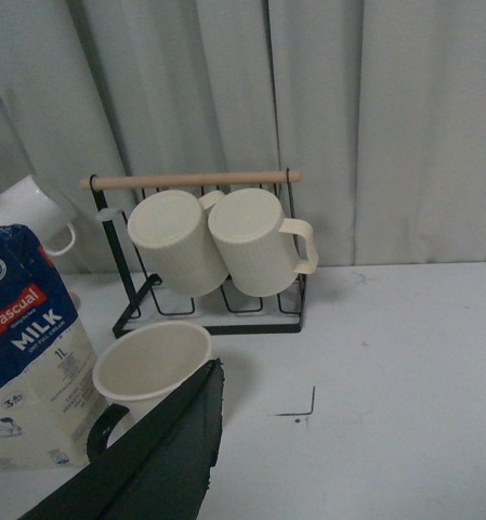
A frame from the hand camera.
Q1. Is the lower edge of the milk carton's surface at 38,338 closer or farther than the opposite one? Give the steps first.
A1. Normal (right, down, forward): (0.88, 0.12, -0.45)
Result: farther

